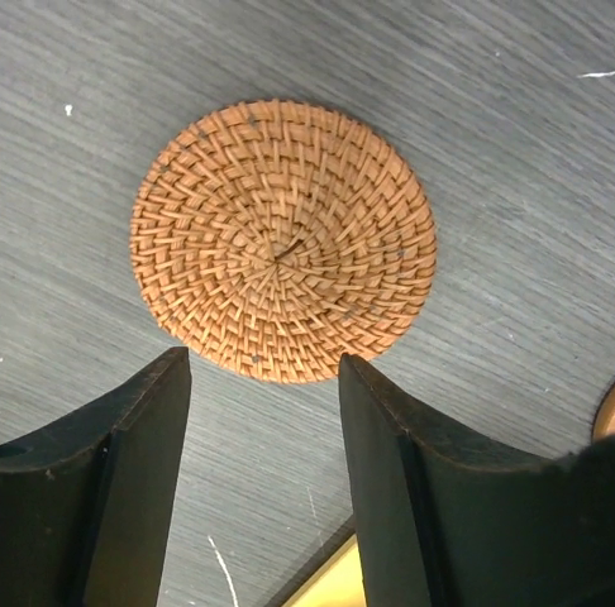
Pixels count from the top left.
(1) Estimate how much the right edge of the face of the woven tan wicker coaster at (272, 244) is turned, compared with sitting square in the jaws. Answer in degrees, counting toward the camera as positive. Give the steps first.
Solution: Normal (right, down, forward): (0.03, 0.41, -0.91)
Line between the fingertips: (1.00, 0.01, 0.08)
Result: 2
